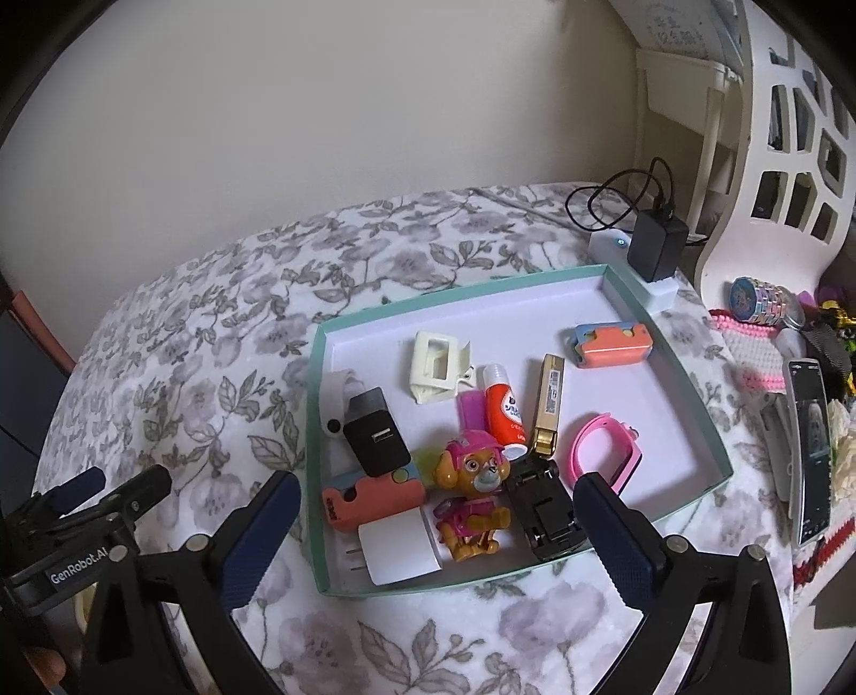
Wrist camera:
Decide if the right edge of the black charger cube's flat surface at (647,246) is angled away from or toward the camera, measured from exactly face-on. toward
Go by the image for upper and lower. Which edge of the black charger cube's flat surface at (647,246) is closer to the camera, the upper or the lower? upper
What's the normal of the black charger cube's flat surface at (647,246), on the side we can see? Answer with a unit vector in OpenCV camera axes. [-0.94, 0.34, -0.06]
